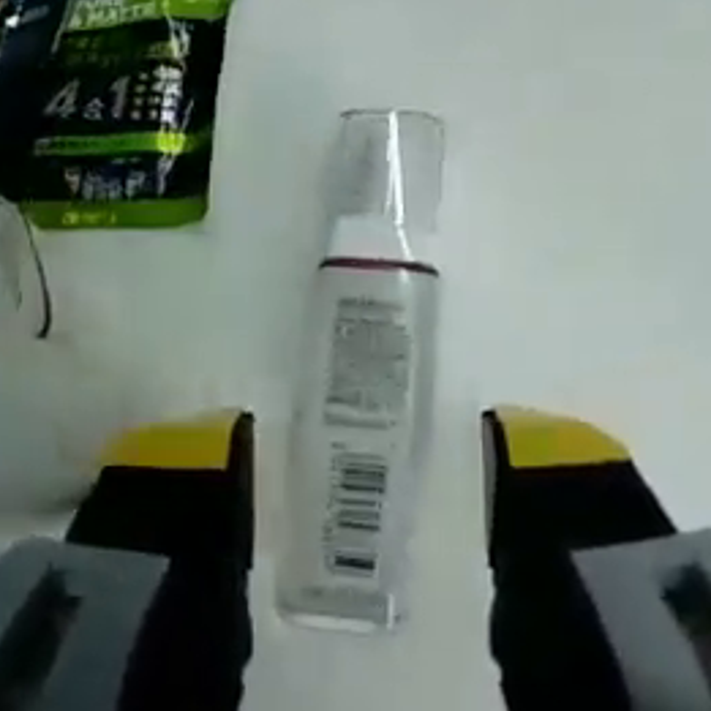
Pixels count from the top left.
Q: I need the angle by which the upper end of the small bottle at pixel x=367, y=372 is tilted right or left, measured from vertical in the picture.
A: 6 deg right
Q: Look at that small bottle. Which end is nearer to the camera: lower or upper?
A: lower
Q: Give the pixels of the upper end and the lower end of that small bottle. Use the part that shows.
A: x=392, y=110 and x=341, y=629
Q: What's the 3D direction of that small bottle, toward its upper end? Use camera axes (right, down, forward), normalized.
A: (0.10, -0.98, 0.17)
